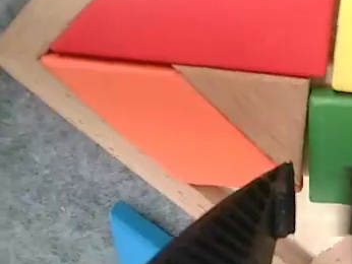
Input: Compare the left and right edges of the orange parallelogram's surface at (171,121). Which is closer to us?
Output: the right edge
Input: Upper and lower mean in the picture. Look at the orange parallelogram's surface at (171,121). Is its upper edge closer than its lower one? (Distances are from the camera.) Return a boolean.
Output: true
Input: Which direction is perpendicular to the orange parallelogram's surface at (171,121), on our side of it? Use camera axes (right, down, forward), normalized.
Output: x=-0.30, y=0.59, z=-0.75
